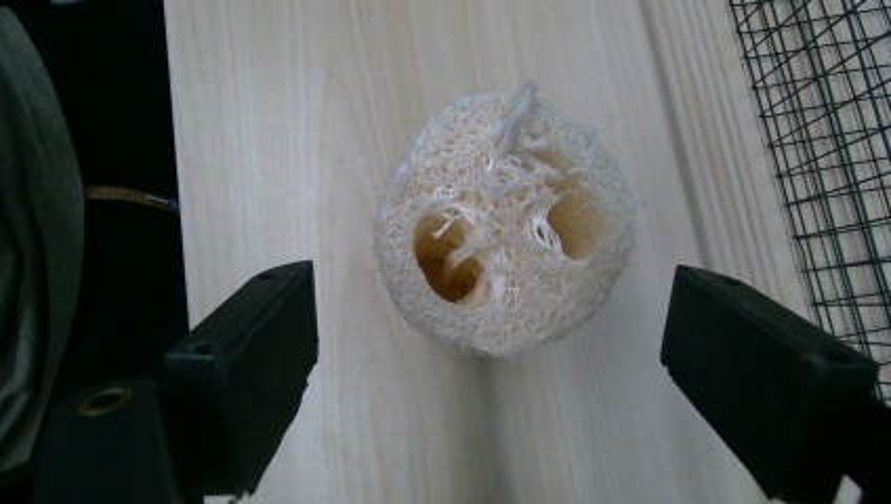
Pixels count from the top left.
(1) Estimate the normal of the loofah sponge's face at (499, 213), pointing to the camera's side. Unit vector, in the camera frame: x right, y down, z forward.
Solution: x=0.04, y=0.03, z=-1.00
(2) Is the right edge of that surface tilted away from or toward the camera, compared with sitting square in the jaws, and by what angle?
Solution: away from the camera by 2°
